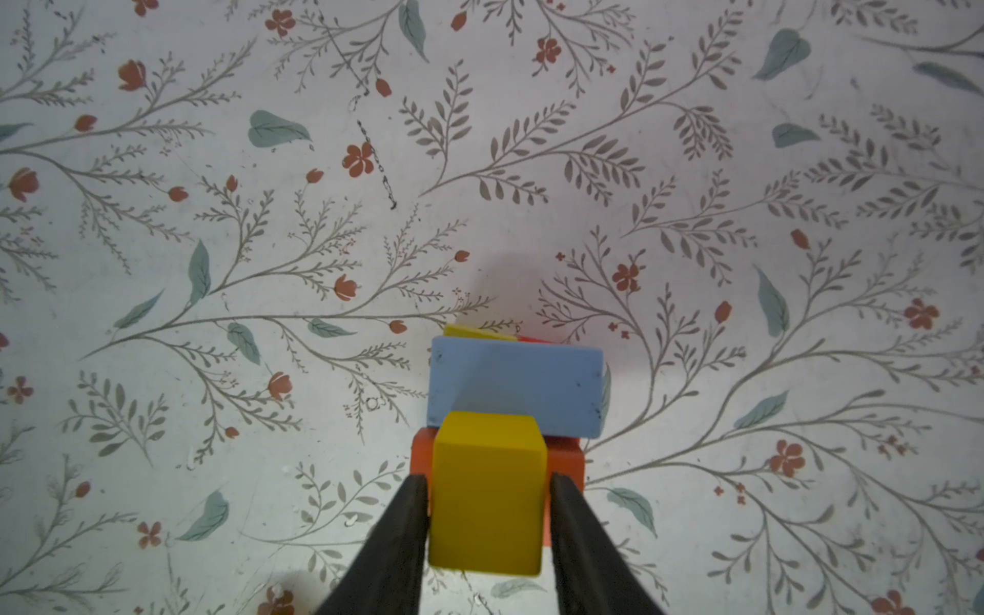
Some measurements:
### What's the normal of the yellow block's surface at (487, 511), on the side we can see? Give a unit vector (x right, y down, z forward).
[-0.02, -0.04, -1.00]

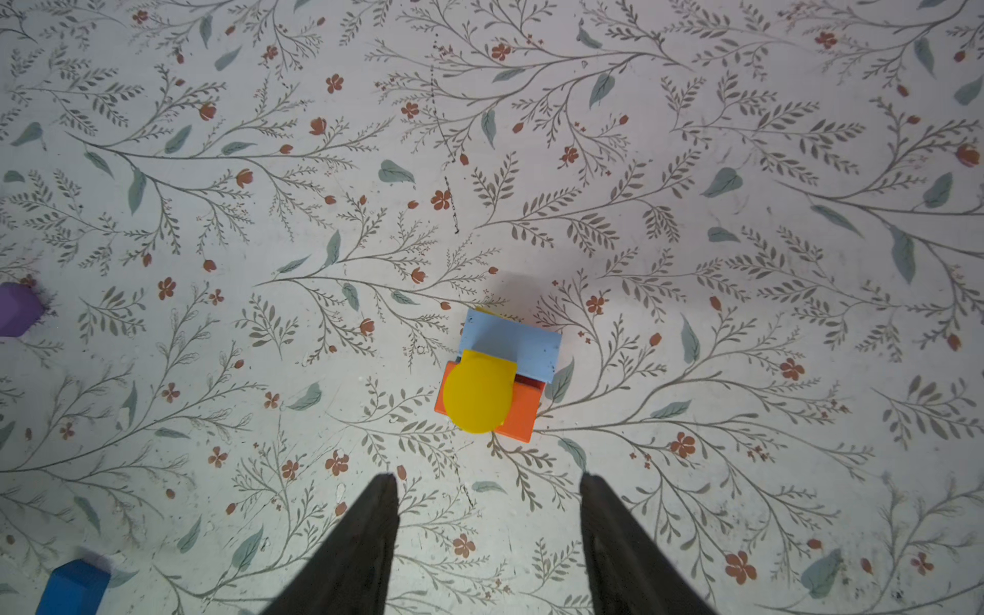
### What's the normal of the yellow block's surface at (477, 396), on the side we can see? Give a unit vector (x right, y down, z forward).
[-0.10, -0.12, -0.99]

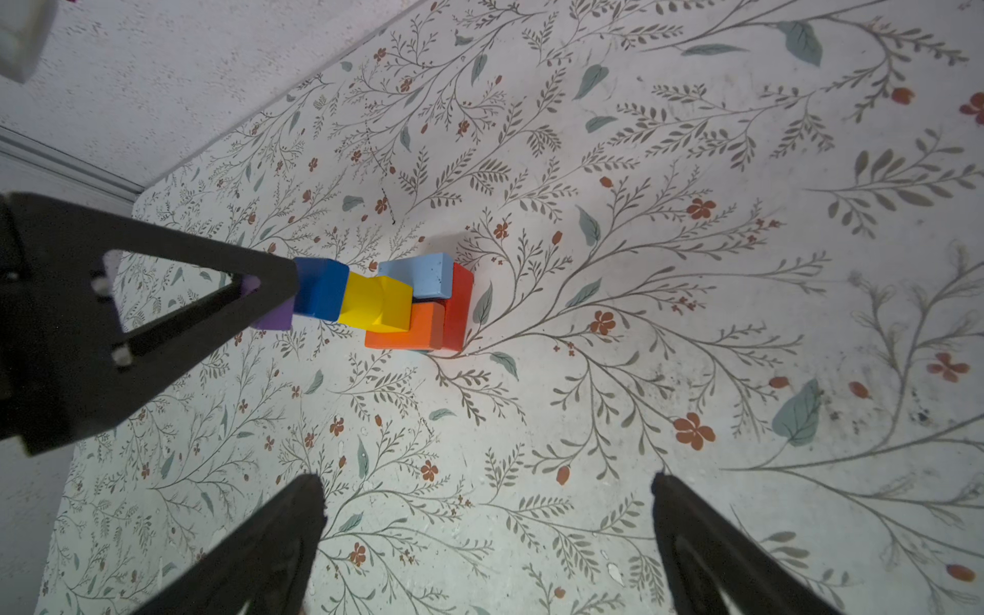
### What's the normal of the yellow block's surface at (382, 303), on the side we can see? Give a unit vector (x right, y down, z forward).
[0.90, -0.04, -0.44]

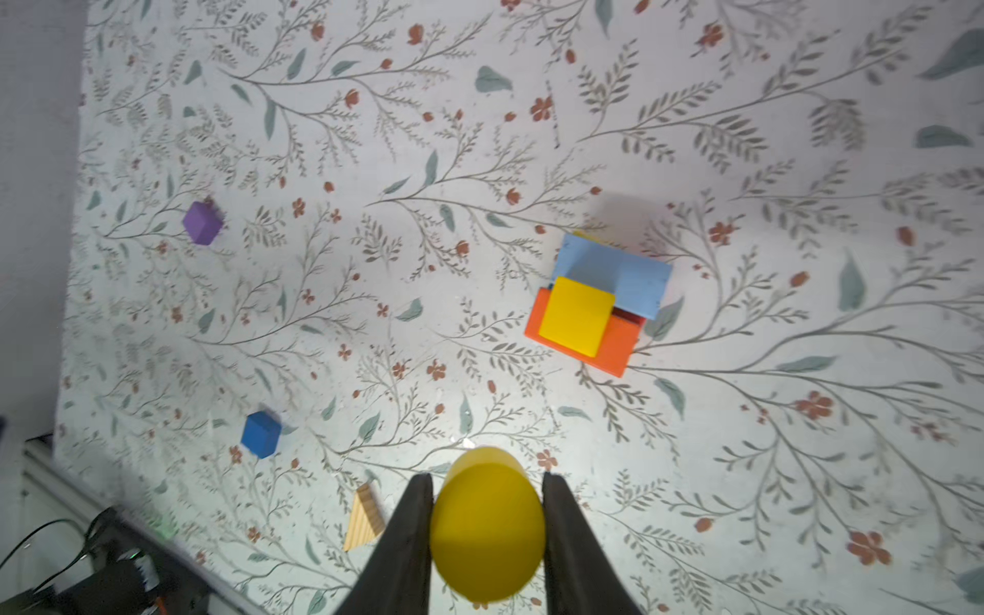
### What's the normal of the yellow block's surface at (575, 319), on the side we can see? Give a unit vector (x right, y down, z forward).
[-0.34, 0.03, -0.94]

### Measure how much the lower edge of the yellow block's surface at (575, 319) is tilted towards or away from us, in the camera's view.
3° away from us

